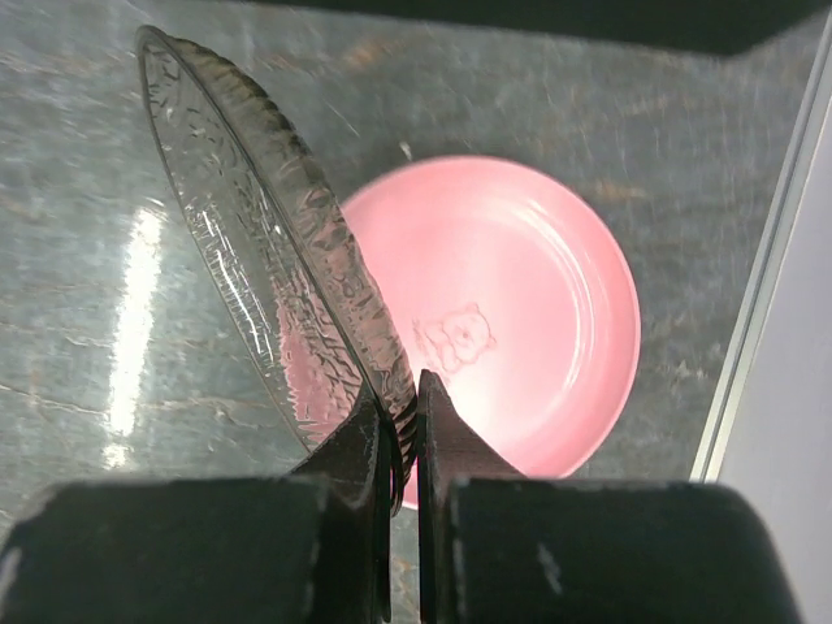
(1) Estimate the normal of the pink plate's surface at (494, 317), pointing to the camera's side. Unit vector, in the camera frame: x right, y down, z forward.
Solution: [0.10, 0.14, -0.98]
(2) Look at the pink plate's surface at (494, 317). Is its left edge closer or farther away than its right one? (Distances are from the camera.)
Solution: closer
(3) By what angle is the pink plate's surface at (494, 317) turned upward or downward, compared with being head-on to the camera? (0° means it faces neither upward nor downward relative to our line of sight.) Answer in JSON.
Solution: {"direction": "down", "degrees": 9}
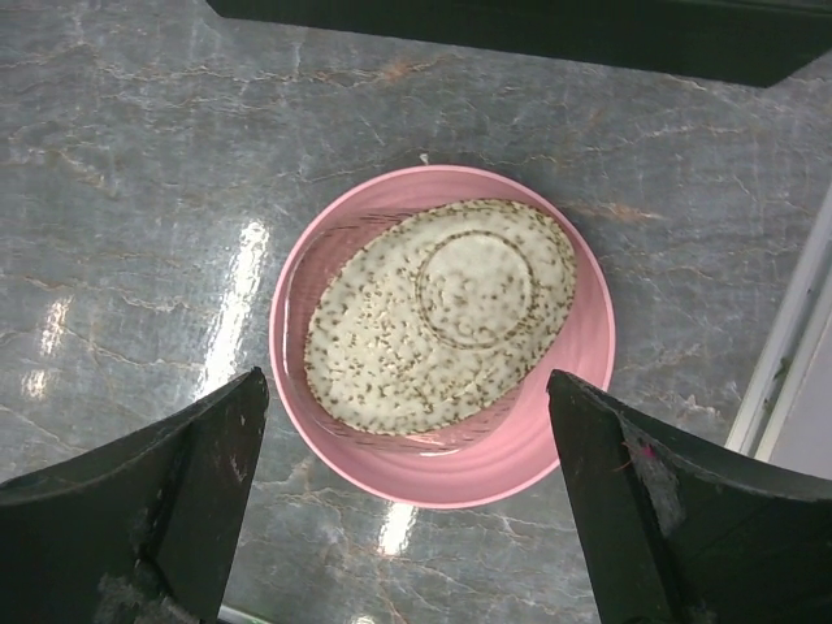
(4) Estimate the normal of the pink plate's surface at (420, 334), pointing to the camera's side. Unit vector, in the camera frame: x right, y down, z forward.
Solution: [-0.22, 0.10, -0.97]
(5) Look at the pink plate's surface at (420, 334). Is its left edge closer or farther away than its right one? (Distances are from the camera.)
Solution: farther away
